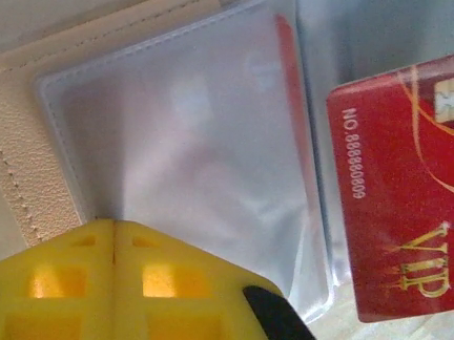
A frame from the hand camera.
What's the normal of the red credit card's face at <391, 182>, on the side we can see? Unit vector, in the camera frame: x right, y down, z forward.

[0.15, 0.57, -0.81]

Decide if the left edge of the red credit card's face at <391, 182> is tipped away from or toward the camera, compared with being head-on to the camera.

toward

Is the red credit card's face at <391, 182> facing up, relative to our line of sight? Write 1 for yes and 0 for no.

0

